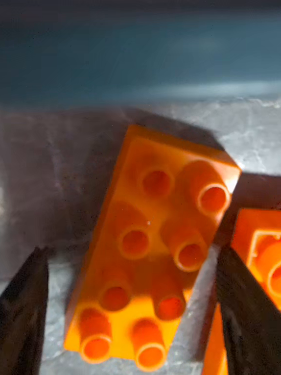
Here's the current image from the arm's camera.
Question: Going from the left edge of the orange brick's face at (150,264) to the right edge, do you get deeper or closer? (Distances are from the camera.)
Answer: deeper

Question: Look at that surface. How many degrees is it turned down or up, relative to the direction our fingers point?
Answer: up by 20°

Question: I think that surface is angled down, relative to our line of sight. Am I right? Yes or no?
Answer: yes

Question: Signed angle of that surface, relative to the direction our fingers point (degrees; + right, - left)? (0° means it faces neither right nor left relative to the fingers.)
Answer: 6

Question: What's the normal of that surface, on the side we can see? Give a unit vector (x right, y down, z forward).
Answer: [0.11, 0.40, -0.91]

